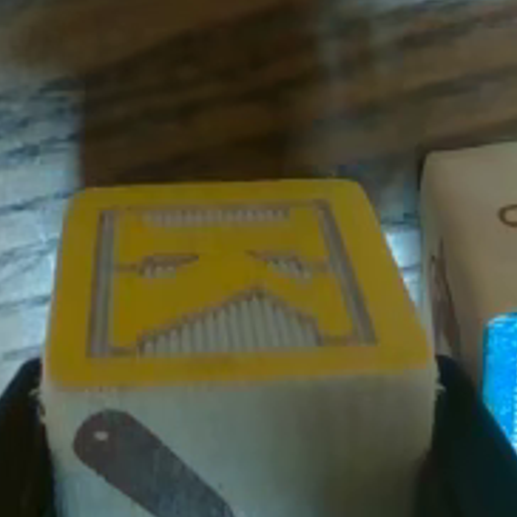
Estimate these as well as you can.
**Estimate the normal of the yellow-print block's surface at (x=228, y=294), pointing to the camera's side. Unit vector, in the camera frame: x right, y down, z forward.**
x=-0.01, y=-0.80, z=-0.60

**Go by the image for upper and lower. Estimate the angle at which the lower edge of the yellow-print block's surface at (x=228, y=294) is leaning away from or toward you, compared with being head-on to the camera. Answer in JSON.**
{"direction": "toward", "degrees": 51}

